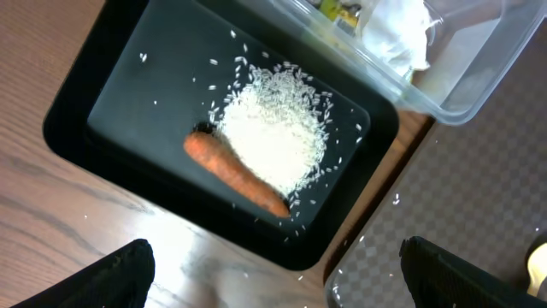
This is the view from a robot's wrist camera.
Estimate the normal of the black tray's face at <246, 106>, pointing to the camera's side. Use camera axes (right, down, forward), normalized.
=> x=0.10, y=0.14, z=-0.99
